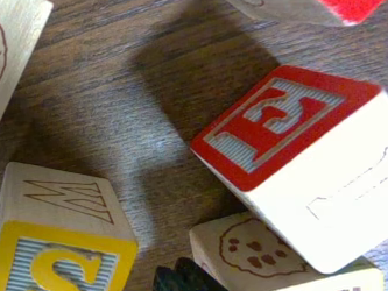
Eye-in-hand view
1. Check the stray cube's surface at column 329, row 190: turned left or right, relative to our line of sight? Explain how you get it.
Normal (right, down, forward): (0.38, 0.37, -0.85)
Result: right
